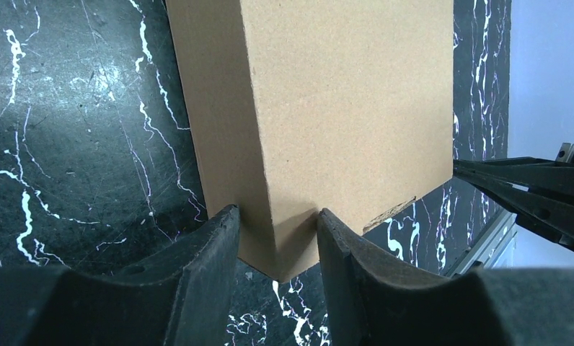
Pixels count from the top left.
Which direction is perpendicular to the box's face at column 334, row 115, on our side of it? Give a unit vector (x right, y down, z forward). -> x=0.65, y=0.10, z=-0.75
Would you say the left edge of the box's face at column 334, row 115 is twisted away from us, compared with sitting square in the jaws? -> no
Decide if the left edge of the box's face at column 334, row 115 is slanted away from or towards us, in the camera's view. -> towards us
